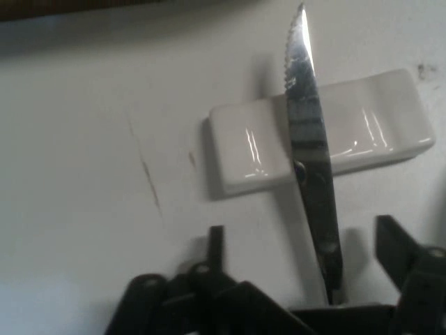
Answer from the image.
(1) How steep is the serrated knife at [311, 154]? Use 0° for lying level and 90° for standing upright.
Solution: 12°.
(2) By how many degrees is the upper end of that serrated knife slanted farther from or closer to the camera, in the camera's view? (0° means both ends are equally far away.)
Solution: 2° closer to the camera.
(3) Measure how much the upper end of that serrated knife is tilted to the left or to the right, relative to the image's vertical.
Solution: 9° to the left.
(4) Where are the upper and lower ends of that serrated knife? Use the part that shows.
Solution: [288, 6] and [336, 302]
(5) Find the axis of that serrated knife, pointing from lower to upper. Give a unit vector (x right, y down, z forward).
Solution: x=-0.16, y=-0.99, z=-0.02
